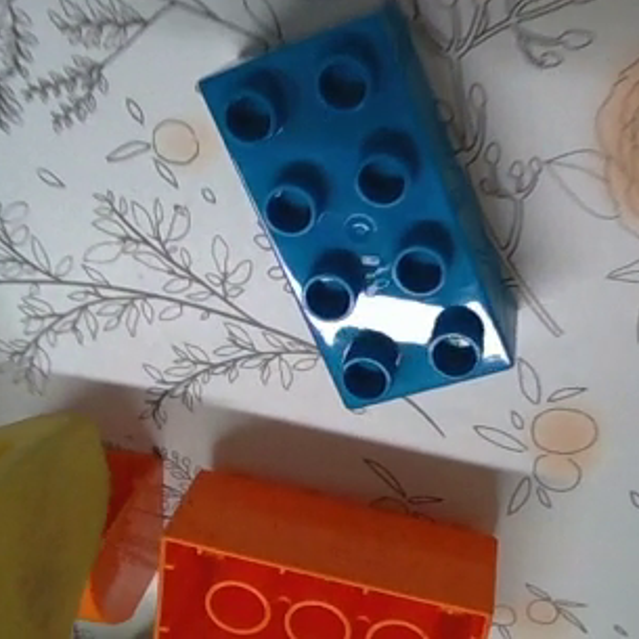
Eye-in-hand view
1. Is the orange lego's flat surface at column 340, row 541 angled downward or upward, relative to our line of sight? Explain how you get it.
Normal (right, down, forward): x=0.13, y=-0.88, z=-0.45
Result: Upward
